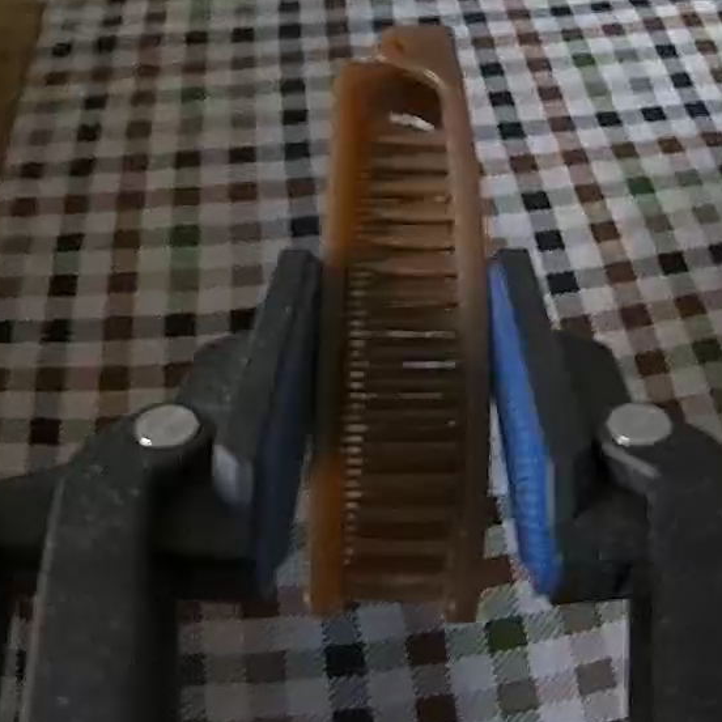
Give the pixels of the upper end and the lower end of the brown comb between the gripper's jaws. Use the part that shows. (x=398, y=25) and (x=405, y=619)
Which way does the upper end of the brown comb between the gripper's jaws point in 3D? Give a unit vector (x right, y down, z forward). (0.01, -0.98, 0.22)
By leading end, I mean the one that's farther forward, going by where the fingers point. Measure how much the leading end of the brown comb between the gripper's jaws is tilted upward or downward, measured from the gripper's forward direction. 41 degrees upward.
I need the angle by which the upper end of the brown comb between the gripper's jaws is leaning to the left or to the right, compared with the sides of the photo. 1 degree to the left.
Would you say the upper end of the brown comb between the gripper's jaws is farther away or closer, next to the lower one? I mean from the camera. Farther away.
